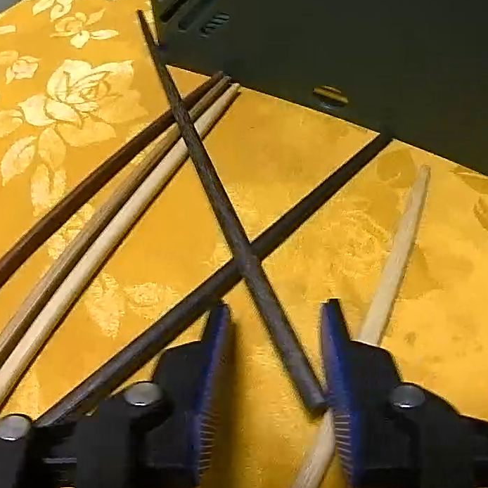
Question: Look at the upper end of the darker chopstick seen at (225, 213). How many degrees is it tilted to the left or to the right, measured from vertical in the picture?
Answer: 25 degrees to the left

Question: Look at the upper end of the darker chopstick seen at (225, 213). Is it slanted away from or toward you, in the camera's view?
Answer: away from me

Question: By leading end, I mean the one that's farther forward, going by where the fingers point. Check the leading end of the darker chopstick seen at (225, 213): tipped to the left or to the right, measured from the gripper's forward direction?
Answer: to the left

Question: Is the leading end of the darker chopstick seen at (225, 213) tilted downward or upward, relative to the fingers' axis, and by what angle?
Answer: 36 degrees upward

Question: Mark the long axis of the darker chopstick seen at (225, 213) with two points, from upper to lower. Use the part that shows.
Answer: (137, 11) and (321, 412)

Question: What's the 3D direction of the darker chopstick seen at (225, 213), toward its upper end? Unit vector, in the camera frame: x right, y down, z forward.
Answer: (-0.36, -0.76, 0.55)

